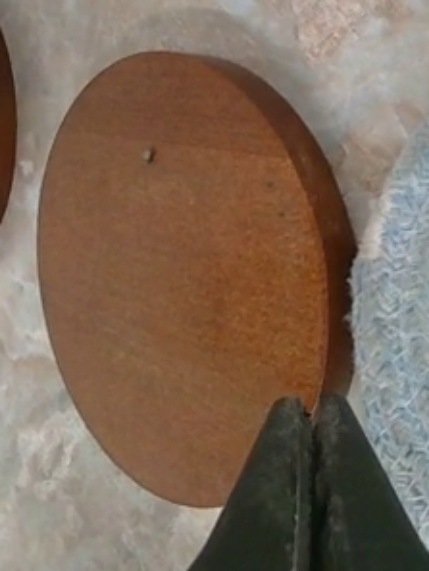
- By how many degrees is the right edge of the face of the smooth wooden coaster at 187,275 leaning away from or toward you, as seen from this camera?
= Toward by 51°.
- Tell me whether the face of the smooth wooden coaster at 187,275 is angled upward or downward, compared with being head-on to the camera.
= Down.
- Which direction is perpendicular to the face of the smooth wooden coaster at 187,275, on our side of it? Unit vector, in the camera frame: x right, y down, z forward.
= [-0.75, 0.15, -0.65]
